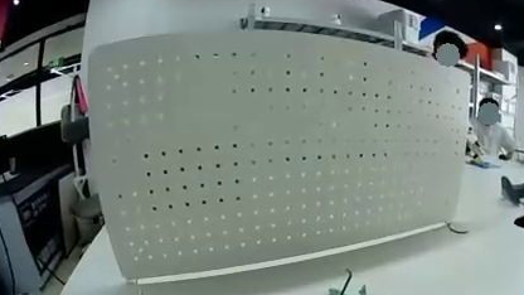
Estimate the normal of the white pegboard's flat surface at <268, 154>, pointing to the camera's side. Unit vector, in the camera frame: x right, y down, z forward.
(0.20, 0.14, -0.97)
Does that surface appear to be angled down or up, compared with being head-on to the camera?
Down.
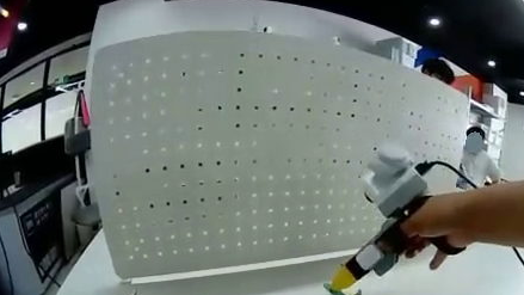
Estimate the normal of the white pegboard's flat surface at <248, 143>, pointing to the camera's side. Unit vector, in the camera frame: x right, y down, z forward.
(0.21, 0.09, -0.97)
